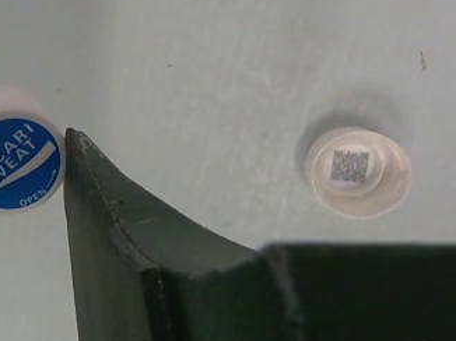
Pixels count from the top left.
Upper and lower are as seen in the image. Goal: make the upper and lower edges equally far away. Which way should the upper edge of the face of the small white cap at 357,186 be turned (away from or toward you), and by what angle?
turn it 12° away from me
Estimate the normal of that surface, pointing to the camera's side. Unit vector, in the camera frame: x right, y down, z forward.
x=0.06, y=0.18, z=-0.98
